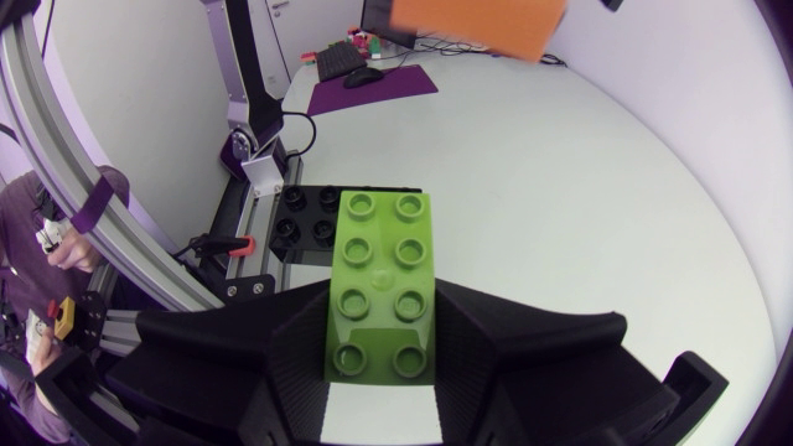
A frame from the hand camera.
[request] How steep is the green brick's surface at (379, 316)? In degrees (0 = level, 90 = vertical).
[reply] 18°
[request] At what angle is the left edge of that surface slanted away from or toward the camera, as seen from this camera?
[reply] away from the camera by 4°
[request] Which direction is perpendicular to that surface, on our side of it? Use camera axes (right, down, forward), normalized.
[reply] x=-0.01, y=-0.38, z=-0.92
